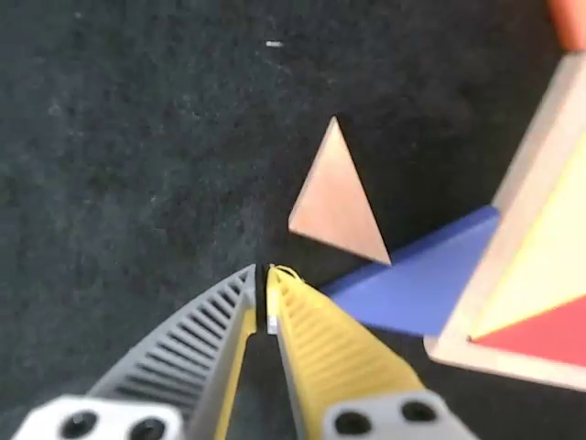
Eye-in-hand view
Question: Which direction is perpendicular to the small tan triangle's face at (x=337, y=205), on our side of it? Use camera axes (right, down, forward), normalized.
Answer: x=0.03, y=0.41, z=-0.91

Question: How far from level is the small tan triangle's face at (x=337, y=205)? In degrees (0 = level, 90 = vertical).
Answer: 1 degree

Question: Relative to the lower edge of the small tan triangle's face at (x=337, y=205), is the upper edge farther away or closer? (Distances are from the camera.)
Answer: closer

